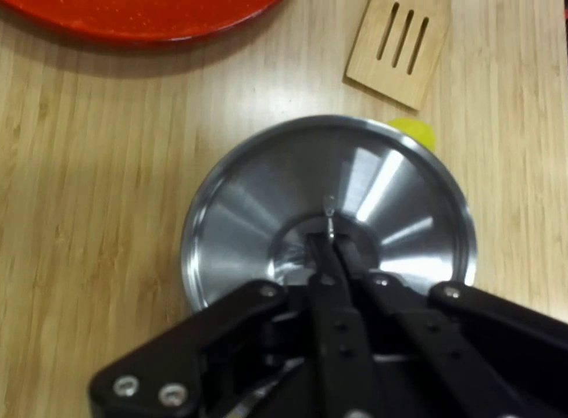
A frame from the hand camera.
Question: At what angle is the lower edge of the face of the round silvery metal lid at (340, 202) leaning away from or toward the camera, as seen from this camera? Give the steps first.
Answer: Normal (right, down, forward): (0.06, -0.03, -1.00)
Result: toward the camera by 3°

